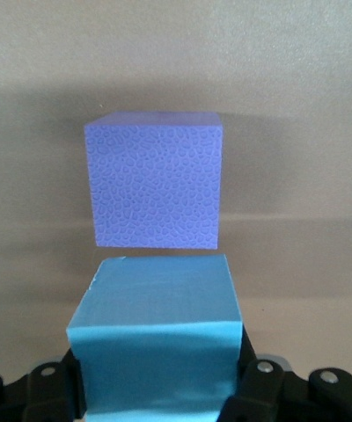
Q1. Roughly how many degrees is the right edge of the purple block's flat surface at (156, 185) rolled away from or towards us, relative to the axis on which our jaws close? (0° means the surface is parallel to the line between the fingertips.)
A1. Towards us by 4 degrees

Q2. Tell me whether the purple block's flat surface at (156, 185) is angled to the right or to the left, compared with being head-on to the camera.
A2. To the left

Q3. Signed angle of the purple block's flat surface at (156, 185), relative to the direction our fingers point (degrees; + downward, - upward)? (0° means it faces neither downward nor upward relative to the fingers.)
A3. 13

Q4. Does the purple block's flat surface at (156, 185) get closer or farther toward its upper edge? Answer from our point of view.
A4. Closer

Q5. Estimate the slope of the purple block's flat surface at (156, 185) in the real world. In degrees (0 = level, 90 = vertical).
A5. 3 degrees

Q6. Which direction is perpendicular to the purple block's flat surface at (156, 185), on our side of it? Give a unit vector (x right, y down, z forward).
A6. [-0.08, 0.34, -0.94]

